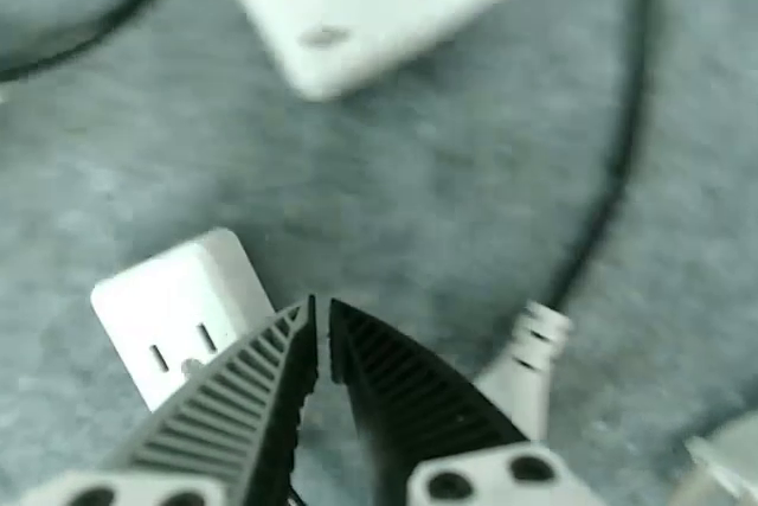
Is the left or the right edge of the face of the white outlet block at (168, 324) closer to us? the right edge
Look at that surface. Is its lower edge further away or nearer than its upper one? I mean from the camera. further away
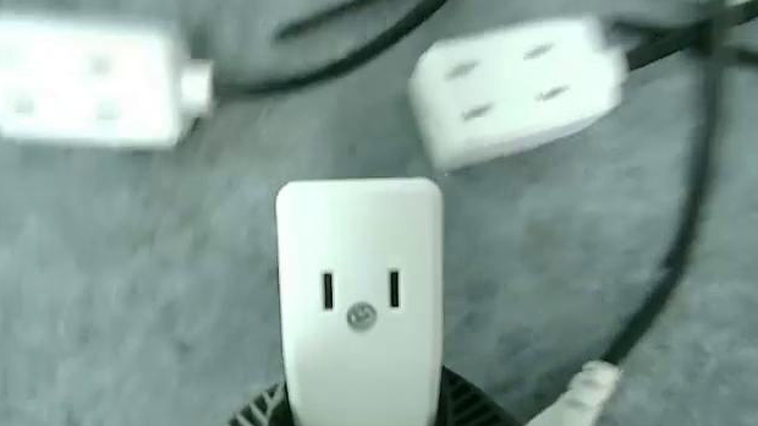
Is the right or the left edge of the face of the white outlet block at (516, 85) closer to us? the left edge
